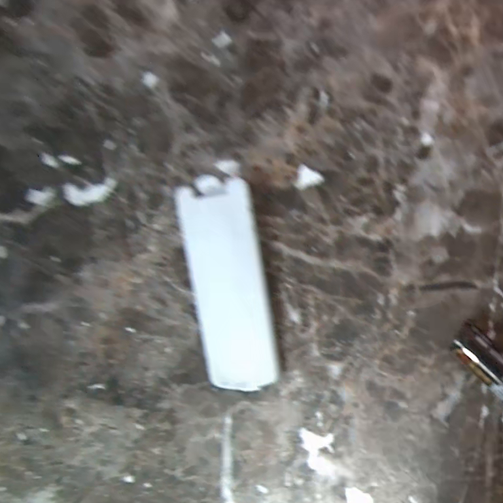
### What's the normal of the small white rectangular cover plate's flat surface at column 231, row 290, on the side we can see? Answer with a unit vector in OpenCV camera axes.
x=-0.50, y=-0.01, z=-0.87

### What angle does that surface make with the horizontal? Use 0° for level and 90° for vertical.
7°

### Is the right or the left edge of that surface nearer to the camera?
the right edge

